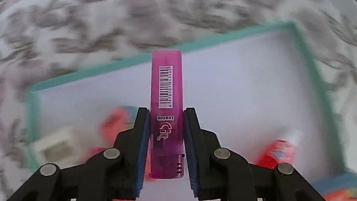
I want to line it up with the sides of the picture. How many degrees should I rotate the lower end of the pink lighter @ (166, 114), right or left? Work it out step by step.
Ends: lower (167, 178); upper (166, 49)
Result: turn it left by 1°

